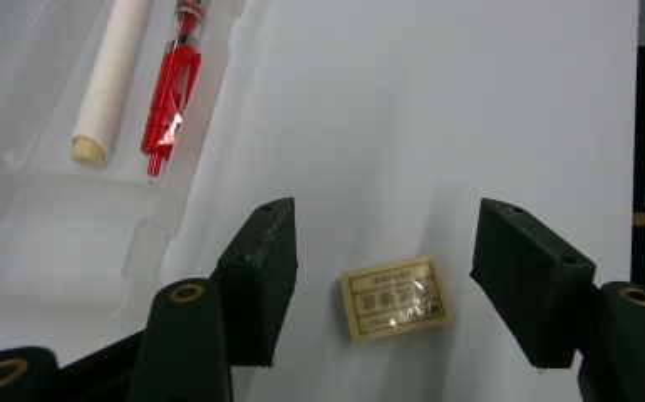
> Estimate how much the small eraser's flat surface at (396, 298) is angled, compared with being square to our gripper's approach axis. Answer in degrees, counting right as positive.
-1
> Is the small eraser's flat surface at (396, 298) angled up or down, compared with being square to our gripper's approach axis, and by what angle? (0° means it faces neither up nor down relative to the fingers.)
32° up
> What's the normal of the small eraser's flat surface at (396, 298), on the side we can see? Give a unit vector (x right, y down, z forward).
[-0.10, -0.25, -0.96]
